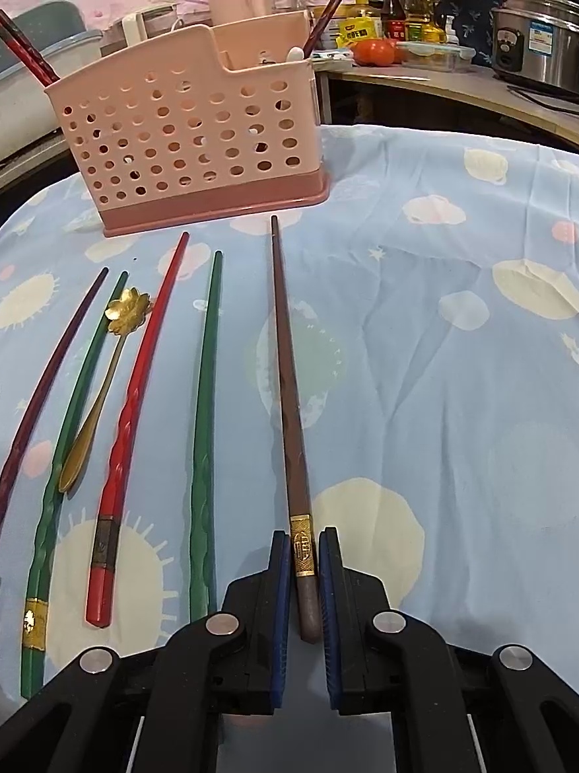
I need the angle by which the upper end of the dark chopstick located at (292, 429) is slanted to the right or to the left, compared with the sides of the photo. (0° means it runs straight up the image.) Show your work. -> Ends: upper (274, 215); lower (312, 643)
Result: 5° to the left
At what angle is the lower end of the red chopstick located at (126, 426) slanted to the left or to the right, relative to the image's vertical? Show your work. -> Ends: lower (97, 627); upper (186, 232)
Result: 13° to the left
